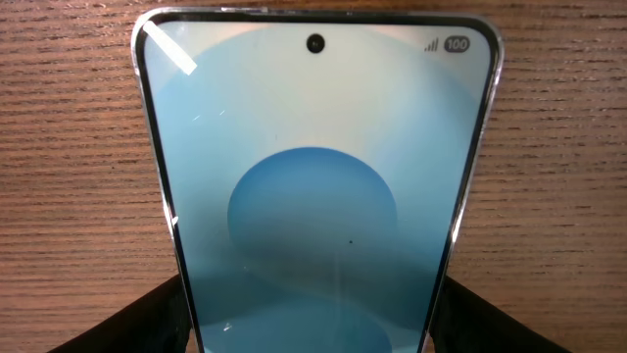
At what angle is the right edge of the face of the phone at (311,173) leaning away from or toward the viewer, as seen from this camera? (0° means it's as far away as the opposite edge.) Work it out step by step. Normal (right, down, forward): (0.03, 0.39, -0.92)
Result: Away by 1°.
